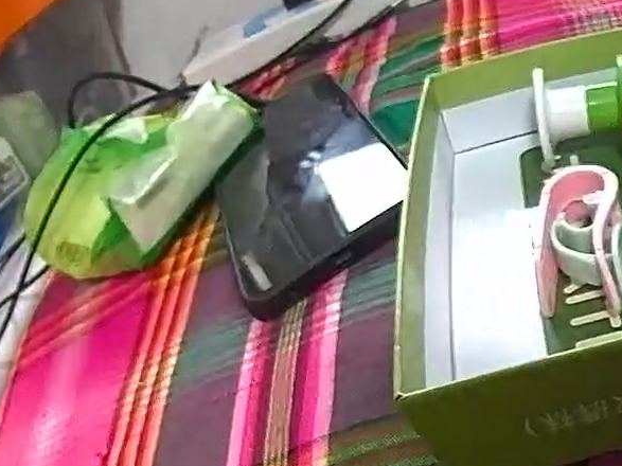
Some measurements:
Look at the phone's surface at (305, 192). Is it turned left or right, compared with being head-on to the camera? Left
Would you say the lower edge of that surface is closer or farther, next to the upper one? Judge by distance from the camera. Closer
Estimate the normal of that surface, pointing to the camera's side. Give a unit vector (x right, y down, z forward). x=-0.45, y=-0.73, z=-0.51
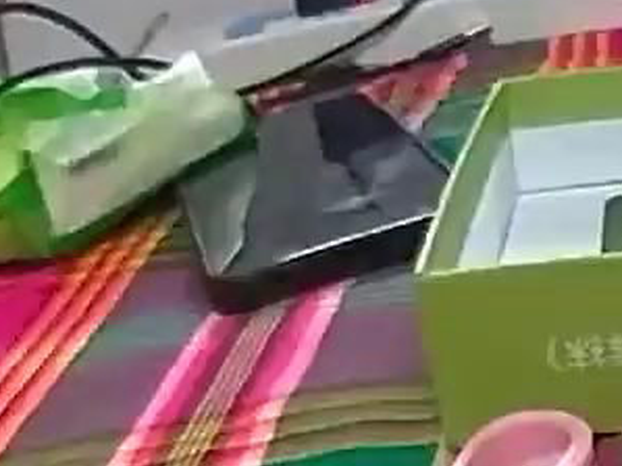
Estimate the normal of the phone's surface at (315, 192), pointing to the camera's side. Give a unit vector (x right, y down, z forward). x=-0.24, y=-0.91, z=-0.33
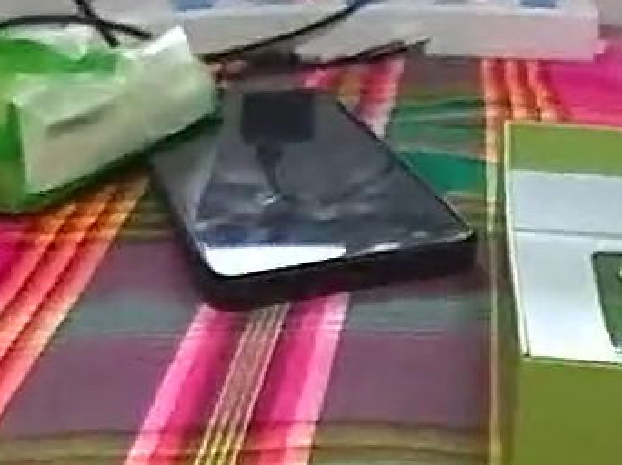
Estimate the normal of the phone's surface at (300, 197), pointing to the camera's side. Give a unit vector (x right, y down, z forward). x=-0.03, y=-0.92, z=-0.40
